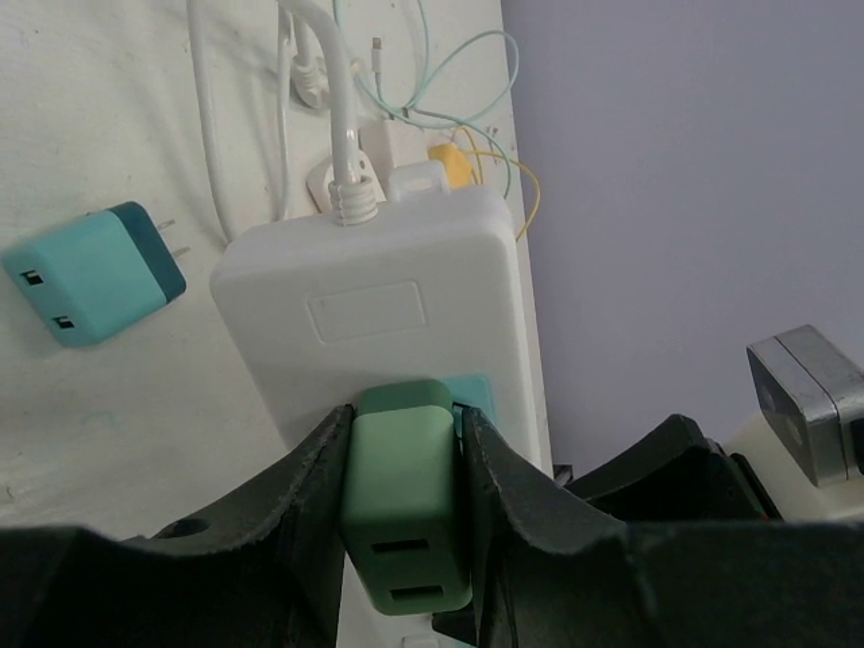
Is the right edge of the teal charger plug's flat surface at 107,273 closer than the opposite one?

no

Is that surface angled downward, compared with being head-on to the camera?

no

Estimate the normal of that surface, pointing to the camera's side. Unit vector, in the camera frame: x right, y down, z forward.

[0.83, -0.08, -0.55]

